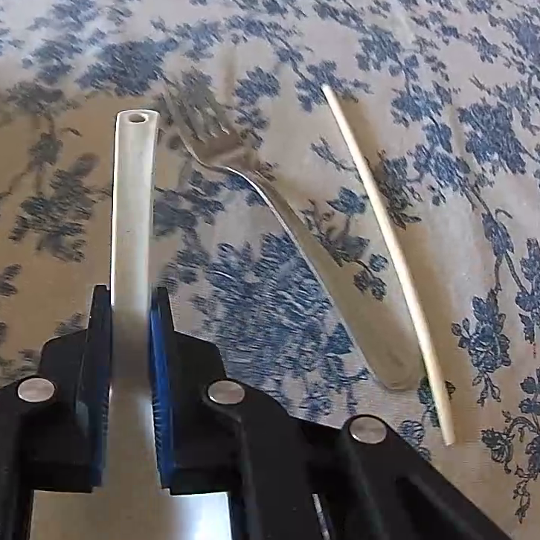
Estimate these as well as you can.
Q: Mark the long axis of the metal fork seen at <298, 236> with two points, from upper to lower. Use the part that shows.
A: <173, 87> and <411, 390>
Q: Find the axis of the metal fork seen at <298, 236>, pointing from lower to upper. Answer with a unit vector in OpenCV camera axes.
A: [-0.54, -0.75, 0.37]
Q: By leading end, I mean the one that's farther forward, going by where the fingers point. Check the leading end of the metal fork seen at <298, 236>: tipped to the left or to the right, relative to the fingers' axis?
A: Left.
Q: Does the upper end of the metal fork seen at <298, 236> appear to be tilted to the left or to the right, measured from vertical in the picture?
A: Left.
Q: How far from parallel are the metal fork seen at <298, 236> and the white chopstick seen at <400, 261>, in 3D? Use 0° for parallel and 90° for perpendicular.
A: 23°.
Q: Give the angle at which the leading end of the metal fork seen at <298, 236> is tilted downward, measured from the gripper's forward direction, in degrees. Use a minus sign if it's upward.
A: -31
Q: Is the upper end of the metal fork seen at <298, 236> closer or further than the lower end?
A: Further.
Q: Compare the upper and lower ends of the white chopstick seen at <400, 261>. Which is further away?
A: Upper.
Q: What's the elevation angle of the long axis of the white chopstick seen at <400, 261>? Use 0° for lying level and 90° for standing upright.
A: 0°.
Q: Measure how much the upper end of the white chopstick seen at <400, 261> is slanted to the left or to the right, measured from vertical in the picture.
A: Left by 19°.
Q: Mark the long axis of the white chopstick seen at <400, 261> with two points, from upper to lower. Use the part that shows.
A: <322, 84> and <449, 446>
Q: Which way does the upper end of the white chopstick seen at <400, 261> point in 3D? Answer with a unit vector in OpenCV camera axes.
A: [-0.18, -0.85, 0.49]
